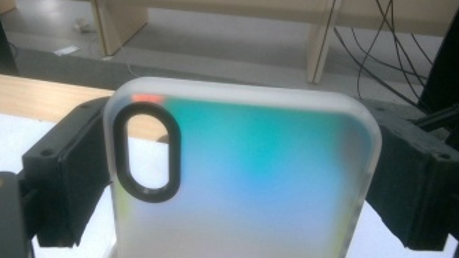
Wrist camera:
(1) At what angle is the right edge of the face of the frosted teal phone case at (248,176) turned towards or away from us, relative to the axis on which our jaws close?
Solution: 5 degrees towards us.
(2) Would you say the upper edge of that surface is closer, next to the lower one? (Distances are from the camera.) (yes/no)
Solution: Yes.
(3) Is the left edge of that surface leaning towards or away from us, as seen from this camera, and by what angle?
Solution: 4 degrees towards us.
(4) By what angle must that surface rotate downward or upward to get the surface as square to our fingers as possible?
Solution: Turn it 3 degrees upward.
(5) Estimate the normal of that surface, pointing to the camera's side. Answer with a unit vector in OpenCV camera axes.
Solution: (0.00, 0.46, -0.89)
